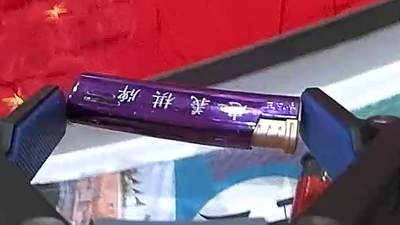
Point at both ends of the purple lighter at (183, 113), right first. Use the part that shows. (299, 128) and (69, 93)
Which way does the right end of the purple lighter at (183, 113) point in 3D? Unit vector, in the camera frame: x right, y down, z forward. [0.98, 0.15, -0.17]
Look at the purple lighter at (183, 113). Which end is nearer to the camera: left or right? right
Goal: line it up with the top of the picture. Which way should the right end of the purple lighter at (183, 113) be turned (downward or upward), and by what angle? turn it 9° up
